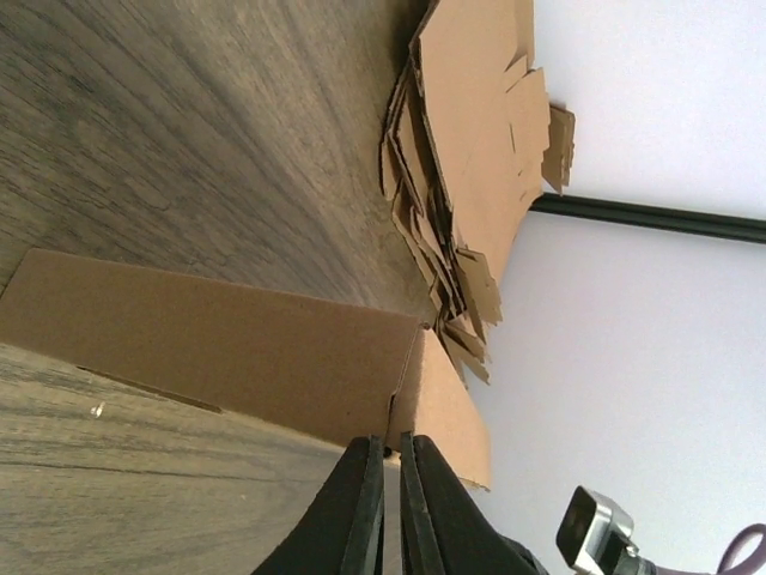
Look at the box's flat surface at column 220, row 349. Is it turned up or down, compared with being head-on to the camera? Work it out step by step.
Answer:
Normal (right, down, forward): x=-0.27, y=-0.41, z=-0.87
Result: up
